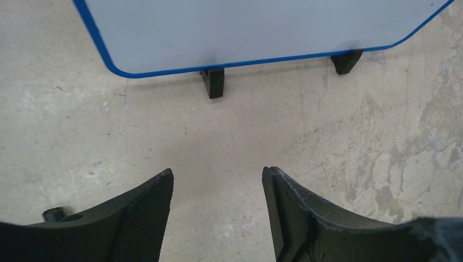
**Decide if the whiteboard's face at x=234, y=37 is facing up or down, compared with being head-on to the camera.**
down

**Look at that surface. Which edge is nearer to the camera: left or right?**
the left edge

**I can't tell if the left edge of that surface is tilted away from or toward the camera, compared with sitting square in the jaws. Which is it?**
toward the camera

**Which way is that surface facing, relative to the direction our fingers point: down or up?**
down

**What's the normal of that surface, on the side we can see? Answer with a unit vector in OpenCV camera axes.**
[0.26, 0.91, -0.32]

